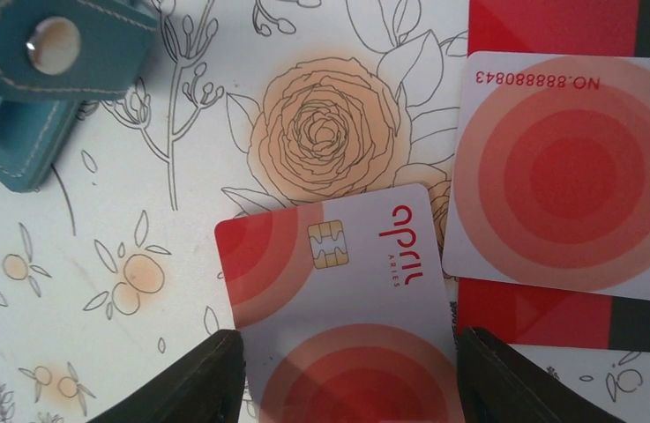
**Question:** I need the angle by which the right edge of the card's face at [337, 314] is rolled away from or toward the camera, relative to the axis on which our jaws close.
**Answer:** toward by 1 degree

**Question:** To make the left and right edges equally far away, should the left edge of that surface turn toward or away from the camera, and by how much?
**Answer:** turn it toward the camera by 4 degrees

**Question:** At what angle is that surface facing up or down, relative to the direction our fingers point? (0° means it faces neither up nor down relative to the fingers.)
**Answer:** up by 20 degrees

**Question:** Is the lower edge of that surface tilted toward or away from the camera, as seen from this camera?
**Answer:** away

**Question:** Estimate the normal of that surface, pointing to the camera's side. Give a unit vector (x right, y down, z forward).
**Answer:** x=-0.10, y=0.09, z=-0.99

